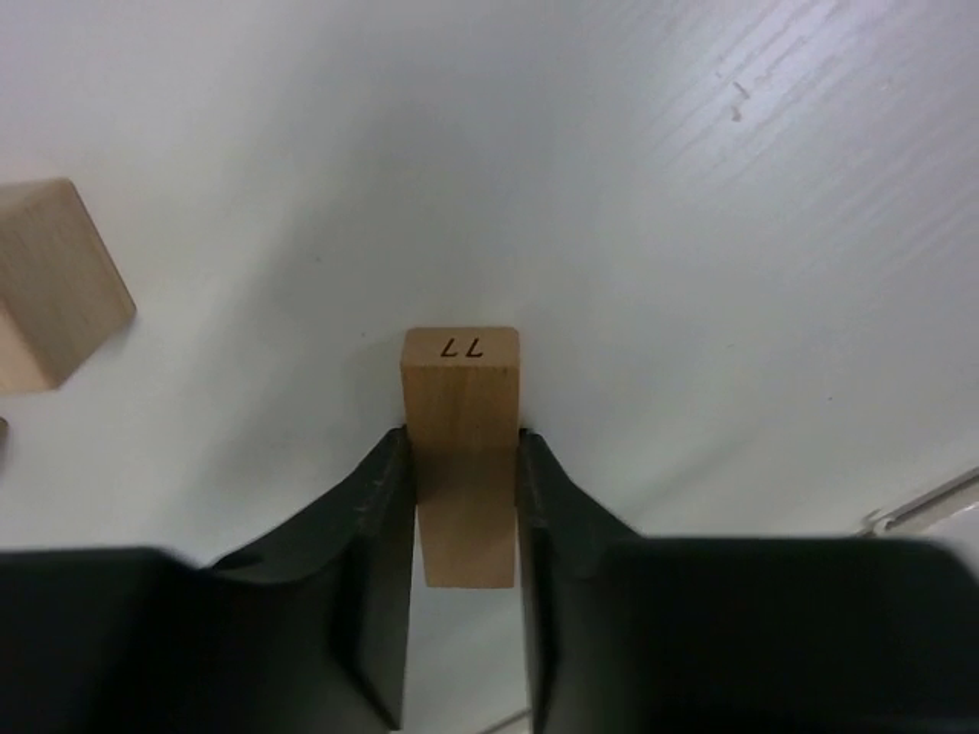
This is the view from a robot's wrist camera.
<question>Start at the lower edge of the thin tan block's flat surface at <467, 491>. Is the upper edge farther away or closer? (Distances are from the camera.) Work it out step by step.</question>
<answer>Normal (right, down, forward): (-0.07, 0.52, -0.85)
Result: closer</answer>
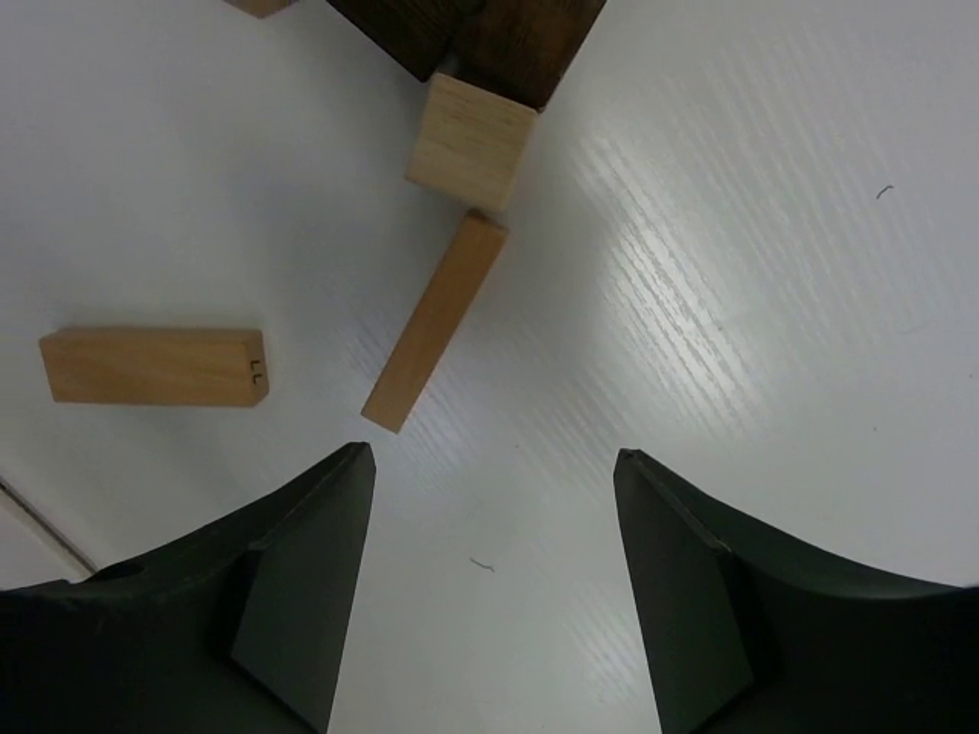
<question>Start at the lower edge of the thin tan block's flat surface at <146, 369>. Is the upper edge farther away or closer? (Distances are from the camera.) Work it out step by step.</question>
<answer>Normal (right, down, forward): (-0.06, 0.31, -0.95)
Result: closer</answer>
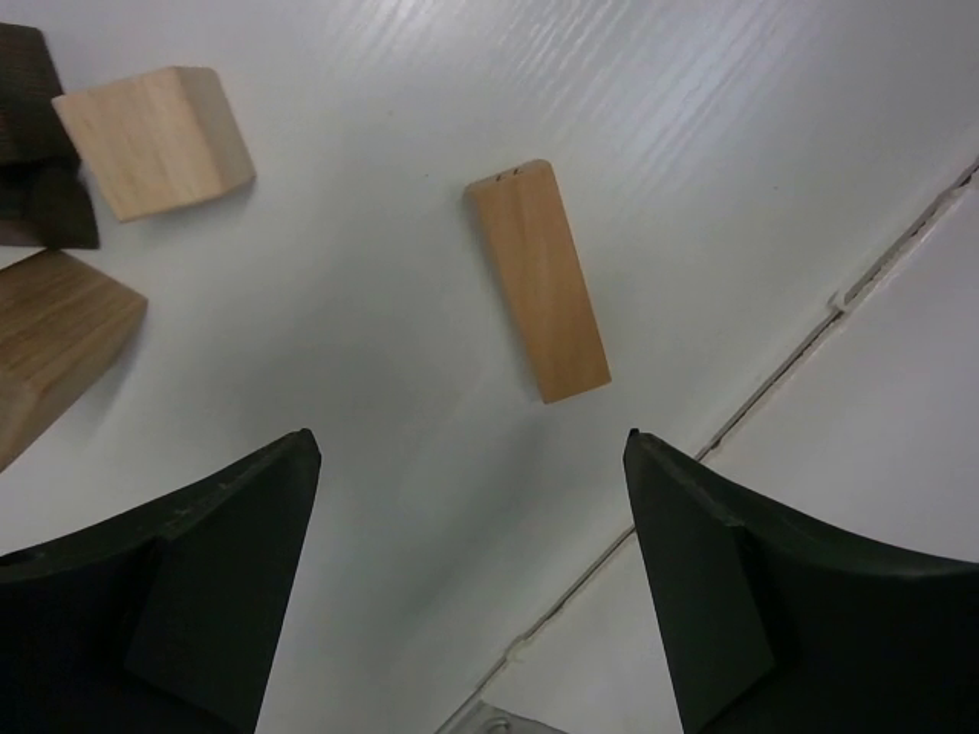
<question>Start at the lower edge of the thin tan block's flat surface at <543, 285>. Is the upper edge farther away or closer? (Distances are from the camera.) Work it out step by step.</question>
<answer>Normal (right, down, forward): (0.10, 0.44, -0.89)
Result: closer</answer>
